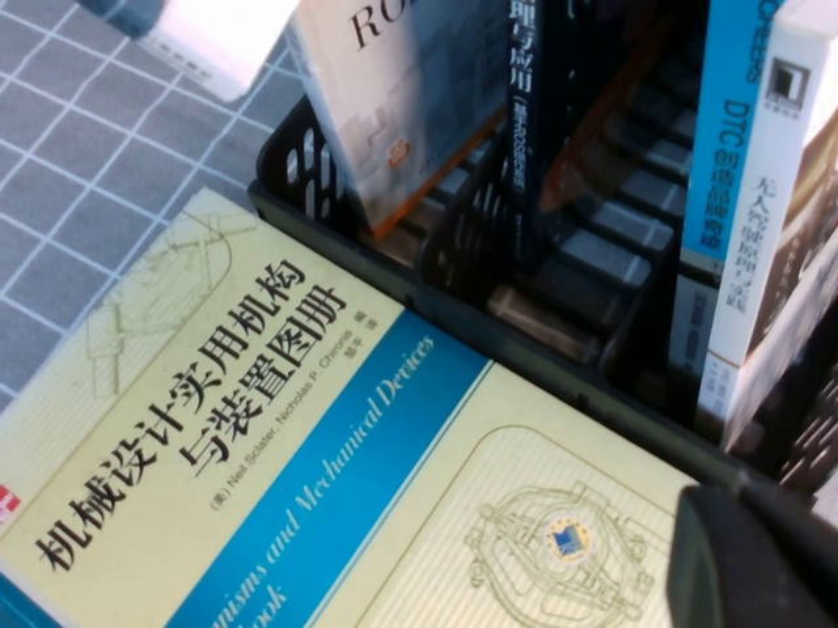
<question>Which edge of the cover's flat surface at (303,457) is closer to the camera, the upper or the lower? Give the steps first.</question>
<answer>Normal (right, down, forward): x=-0.08, y=-0.42, z=-0.90
Result: the lower edge</answer>
